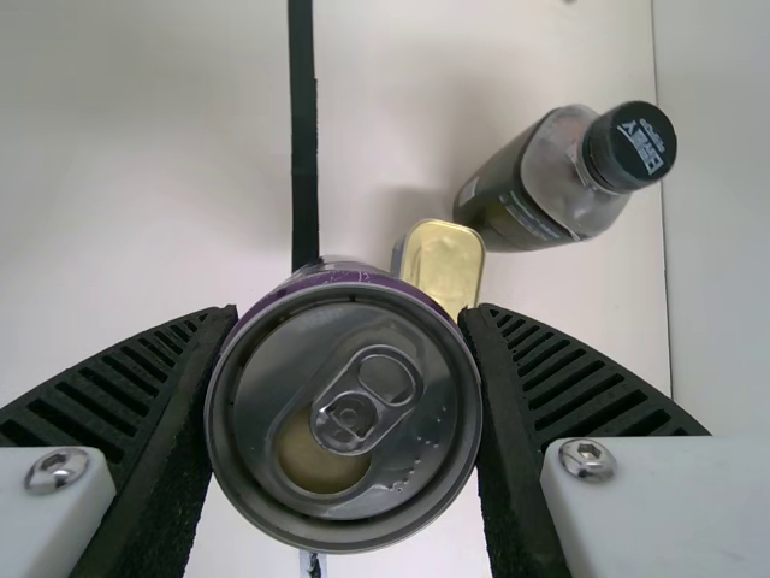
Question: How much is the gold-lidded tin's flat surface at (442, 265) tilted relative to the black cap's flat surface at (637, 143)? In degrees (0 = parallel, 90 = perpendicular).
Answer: 2°.

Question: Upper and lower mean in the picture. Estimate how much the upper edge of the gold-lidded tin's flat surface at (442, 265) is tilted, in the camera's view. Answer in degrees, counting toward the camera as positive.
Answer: -4

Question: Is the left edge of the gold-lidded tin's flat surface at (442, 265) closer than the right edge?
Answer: Yep.

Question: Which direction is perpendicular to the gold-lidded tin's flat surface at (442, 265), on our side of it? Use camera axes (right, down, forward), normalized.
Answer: [0.19, -0.03, -0.98]

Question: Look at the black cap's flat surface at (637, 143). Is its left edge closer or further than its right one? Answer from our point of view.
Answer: Closer.

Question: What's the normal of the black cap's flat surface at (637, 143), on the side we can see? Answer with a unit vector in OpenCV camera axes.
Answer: [0.21, -0.05, -0.98]

